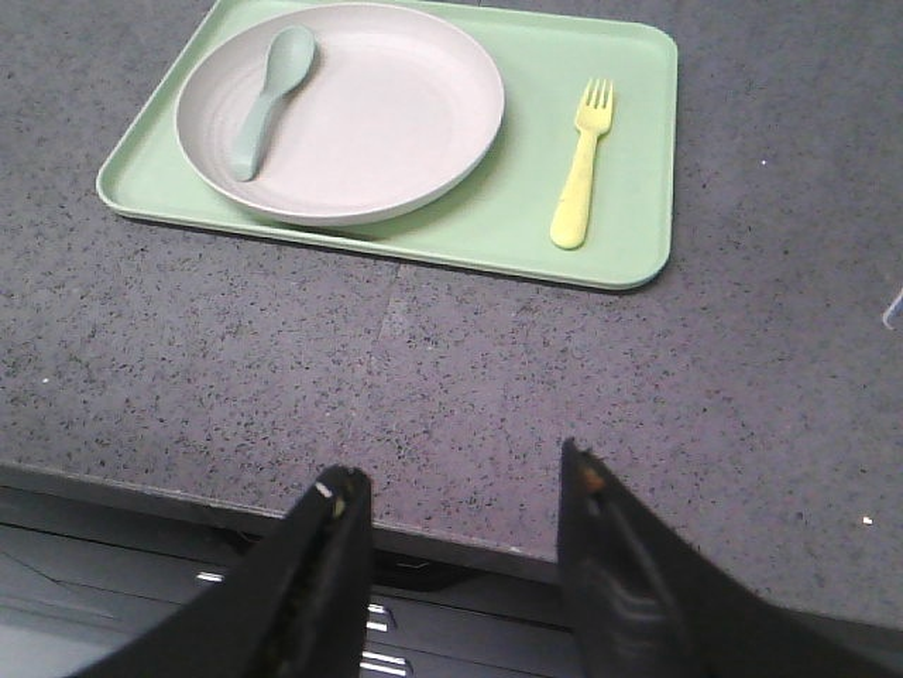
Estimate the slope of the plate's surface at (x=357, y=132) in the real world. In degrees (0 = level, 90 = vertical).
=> 1°
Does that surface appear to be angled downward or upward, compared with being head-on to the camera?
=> up
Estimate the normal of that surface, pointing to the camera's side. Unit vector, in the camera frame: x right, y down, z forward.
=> [-0.01, -0.54, -0.84]
